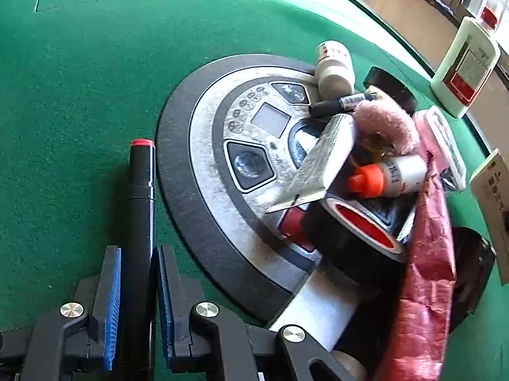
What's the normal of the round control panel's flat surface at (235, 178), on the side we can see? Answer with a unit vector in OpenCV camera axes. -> (0.33, -0.49, -0.80)
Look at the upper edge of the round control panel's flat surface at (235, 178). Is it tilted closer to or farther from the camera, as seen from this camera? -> Farther
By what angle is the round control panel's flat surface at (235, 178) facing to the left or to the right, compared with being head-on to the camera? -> 19 deg right
